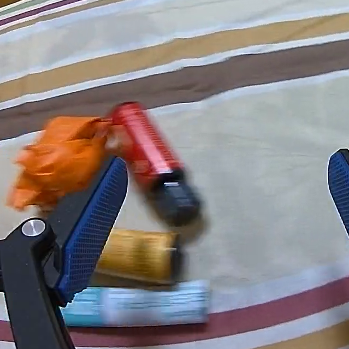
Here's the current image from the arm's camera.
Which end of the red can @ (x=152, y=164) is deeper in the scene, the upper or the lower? the upper end
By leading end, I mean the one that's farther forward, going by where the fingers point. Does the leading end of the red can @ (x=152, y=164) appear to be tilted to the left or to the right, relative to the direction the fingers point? left
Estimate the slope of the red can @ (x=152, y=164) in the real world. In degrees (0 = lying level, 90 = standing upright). 6°
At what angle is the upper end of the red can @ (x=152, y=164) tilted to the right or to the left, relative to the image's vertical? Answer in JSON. {"direction": "left", "degrees": 30}
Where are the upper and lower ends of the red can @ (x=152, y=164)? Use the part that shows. (x=119, y=105) and (x=188, y=222)
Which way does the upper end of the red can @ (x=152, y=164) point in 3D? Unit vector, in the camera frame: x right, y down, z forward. (-0.48, -0.78, 0.39)
